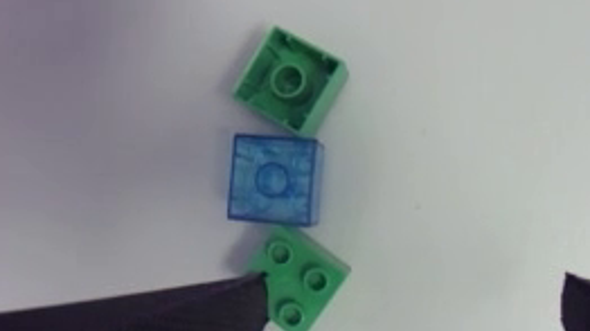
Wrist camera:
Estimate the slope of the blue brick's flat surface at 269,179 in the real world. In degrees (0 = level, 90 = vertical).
4°
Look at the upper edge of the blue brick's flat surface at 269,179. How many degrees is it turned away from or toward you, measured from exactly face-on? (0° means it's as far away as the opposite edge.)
away by 2°
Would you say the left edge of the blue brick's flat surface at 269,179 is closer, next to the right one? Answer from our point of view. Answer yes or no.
no
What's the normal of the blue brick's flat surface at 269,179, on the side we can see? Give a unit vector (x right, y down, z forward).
[-0.28, -0.06, -0.96]
